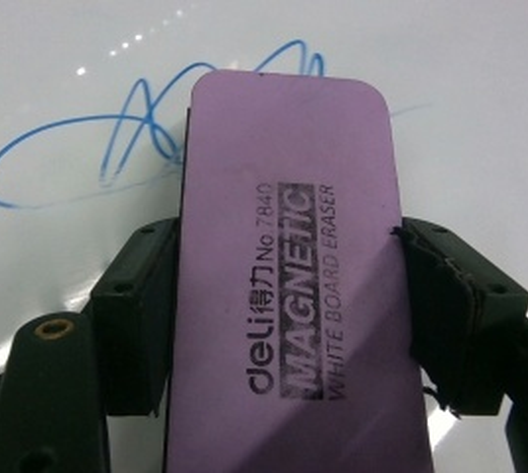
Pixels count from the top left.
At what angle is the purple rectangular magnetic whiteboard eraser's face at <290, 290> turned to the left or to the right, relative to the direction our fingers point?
6 deg right

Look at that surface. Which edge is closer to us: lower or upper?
Lower

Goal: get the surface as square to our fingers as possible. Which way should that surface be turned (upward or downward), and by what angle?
Turn it 38 deg down

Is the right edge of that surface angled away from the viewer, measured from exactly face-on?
Yes

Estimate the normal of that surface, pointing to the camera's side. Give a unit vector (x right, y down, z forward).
(0.12, -0.34, -0.93)

